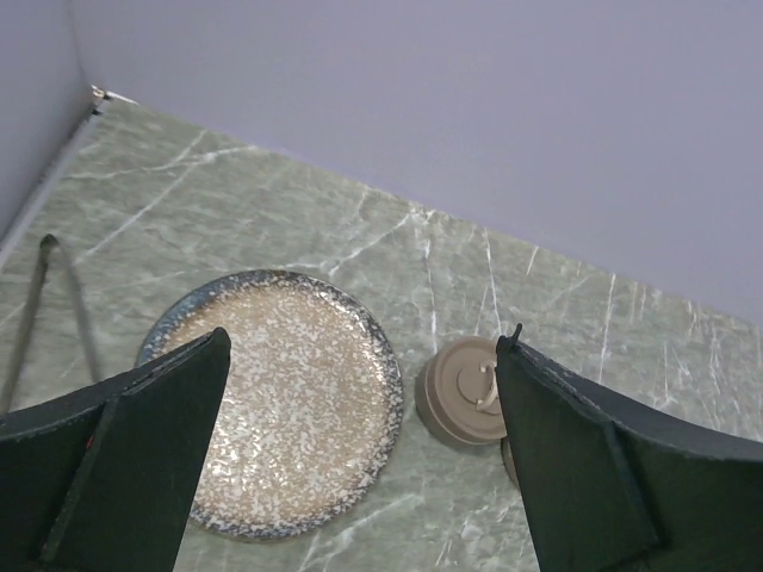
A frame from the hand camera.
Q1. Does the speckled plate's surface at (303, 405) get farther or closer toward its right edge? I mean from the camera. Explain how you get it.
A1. Normal (right, down, forward): [0.34, -0.44, -0.83]
Result: farther

